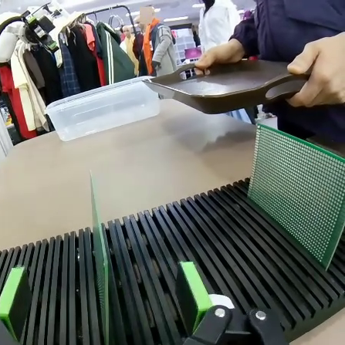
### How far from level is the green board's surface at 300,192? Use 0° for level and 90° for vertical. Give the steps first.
Normal (right, down, forward): (-0.94, 0.10, -0.31)
Up: (-0.15, -0.90, -0.42)
Result: 80 deg

